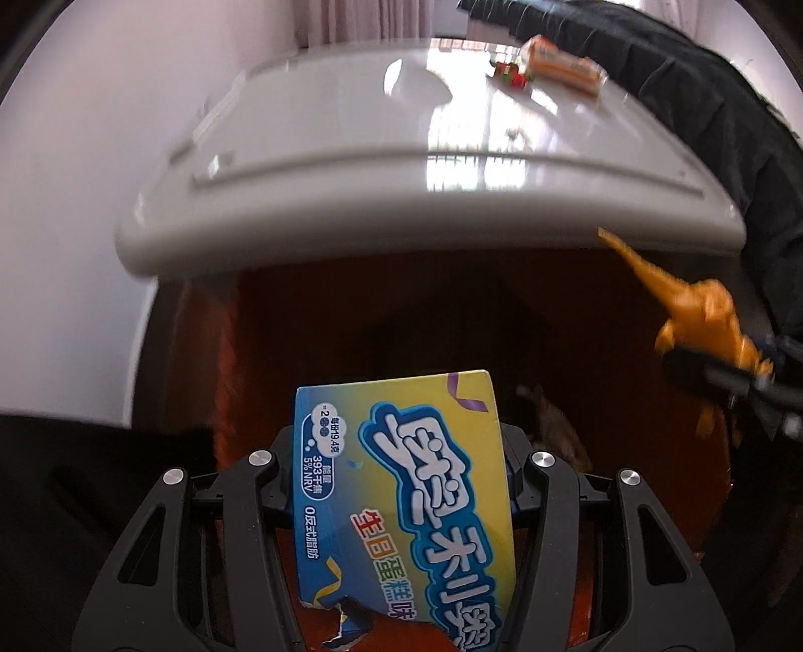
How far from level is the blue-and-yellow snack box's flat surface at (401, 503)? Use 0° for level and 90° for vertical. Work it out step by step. Normal (right, down, forward): (-0.04, -0.51, -0.86)
Up: (-0.01, -0.45, -0.89)
Result: 5 degrees
